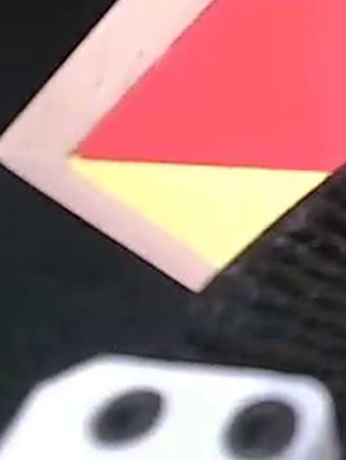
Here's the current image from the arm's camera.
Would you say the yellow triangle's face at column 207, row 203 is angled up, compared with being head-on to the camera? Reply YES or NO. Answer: NO
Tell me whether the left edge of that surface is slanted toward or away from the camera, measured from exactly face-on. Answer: away
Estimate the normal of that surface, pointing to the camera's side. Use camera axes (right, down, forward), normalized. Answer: (-0.37, 0.70, -0.61)
